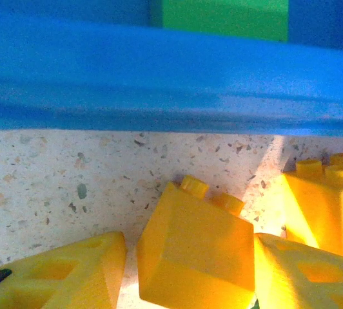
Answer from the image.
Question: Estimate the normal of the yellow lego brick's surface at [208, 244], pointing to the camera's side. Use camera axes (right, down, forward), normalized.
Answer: (0.37, -0.48, -0.80)

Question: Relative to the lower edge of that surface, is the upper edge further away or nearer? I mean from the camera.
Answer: further away

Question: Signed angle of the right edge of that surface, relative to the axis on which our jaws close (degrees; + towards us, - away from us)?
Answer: -25

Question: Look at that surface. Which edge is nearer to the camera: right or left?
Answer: left

